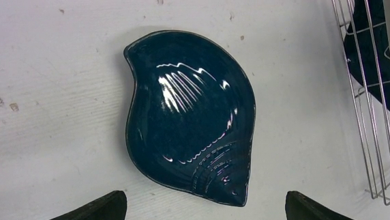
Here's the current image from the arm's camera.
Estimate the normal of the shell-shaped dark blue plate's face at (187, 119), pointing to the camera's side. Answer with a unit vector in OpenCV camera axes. (0.41, -0.01, -0.91)
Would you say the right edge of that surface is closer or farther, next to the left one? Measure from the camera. farther
